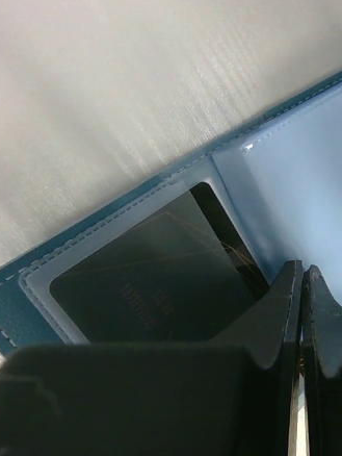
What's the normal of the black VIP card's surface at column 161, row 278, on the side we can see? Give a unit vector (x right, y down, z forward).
(0.02, 0.10, -0.99)
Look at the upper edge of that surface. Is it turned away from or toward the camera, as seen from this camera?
Toward the camera.
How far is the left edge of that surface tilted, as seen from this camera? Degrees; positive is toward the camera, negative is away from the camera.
0
